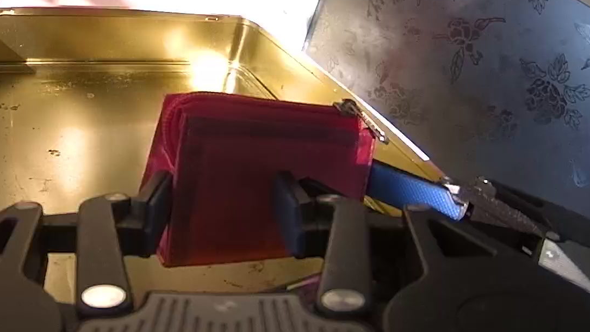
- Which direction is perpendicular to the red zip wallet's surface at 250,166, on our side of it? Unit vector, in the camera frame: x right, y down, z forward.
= (0.55, 0.22, -0.80)
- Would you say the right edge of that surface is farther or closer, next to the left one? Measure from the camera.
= farther
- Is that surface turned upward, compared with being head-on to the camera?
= no
